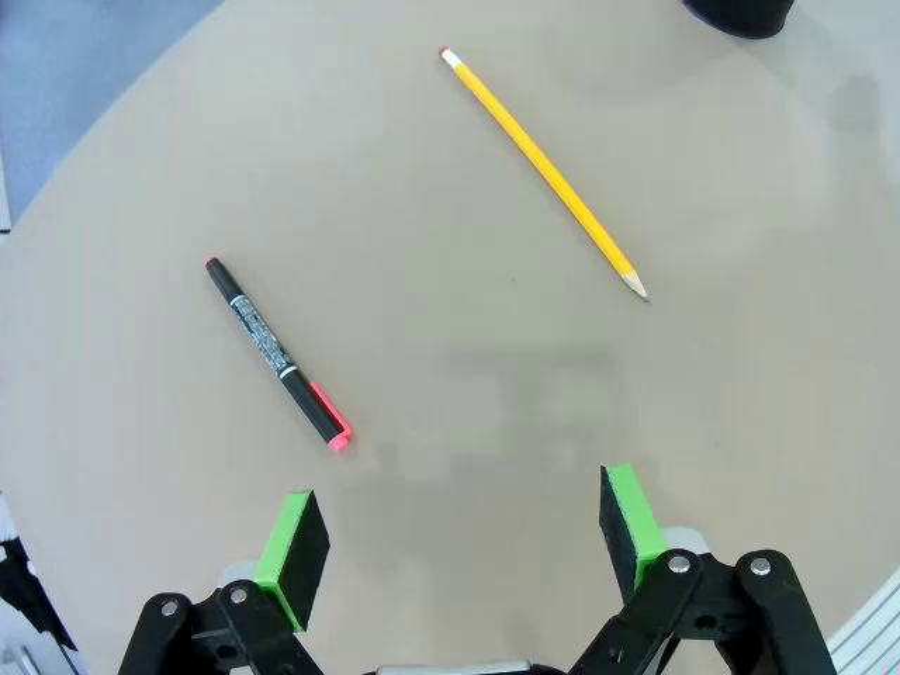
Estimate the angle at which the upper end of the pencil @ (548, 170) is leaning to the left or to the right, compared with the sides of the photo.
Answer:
To the left by 39°
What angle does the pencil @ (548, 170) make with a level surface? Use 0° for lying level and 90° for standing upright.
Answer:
0°
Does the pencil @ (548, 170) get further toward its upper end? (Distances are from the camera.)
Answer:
Yes
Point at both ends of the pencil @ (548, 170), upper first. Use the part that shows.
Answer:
(441, 48) and (645, 300)
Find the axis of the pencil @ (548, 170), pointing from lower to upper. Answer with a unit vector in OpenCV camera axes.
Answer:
[-0.54, -0.82, 0.18]
